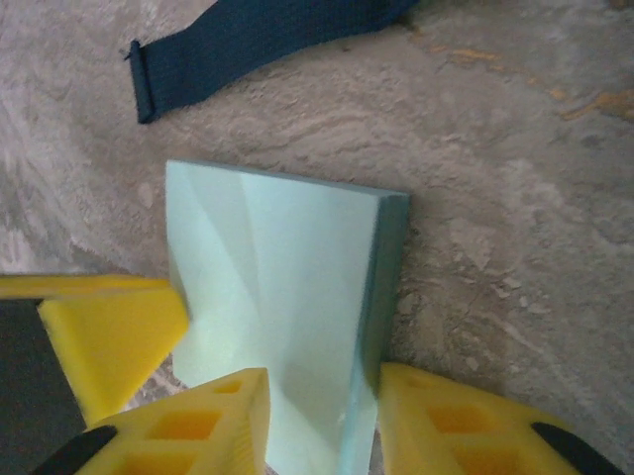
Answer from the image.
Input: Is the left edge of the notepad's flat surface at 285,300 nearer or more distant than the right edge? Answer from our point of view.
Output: more distant
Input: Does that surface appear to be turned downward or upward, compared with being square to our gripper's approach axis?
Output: up
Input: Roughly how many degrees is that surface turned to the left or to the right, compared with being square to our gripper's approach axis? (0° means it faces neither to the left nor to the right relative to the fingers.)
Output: 41° left
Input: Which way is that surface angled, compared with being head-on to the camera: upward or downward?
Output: down
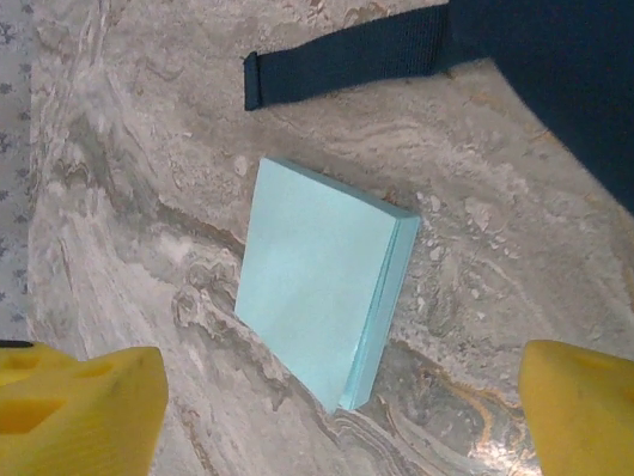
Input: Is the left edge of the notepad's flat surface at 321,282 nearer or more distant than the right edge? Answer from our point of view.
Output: more distant
